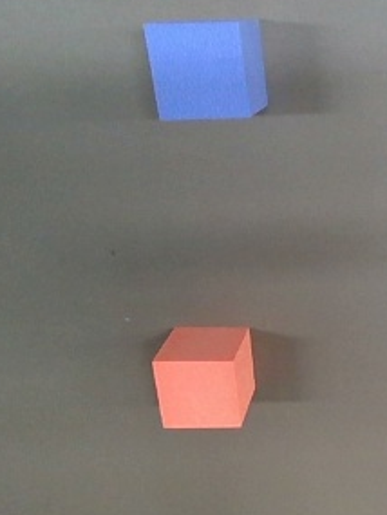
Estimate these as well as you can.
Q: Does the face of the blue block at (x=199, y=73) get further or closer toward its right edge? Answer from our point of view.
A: closer
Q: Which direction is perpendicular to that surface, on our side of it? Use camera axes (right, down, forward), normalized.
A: [-0.29, 0.33, -0.90]
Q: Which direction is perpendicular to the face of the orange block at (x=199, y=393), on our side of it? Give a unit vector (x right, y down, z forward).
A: [-0.28, 0.30, -0.91]
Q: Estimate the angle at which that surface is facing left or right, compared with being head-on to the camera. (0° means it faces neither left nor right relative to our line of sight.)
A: 17 degrees left
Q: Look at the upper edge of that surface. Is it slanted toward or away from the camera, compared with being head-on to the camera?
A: toward the camera
